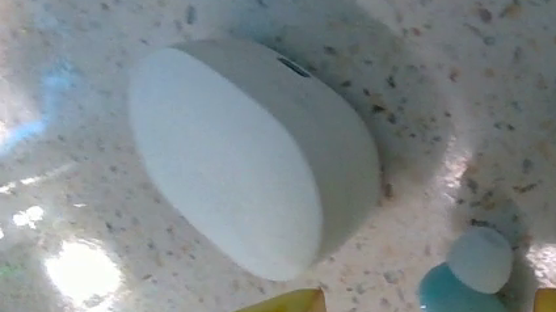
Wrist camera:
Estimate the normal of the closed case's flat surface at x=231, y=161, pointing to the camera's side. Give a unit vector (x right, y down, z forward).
(-0.70, 0.30, -0.65)
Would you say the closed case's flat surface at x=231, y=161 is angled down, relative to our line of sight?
yes
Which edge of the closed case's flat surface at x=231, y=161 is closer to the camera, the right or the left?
the right edge
